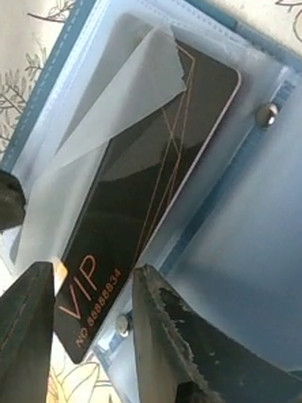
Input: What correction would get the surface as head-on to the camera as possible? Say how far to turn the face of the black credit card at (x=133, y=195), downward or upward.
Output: turn it 6° downward
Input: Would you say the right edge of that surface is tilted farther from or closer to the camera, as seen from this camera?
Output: closer to the camera
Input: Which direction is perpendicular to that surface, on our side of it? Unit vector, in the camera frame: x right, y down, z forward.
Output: x=-0.57, y=-0.08, z=-0.82
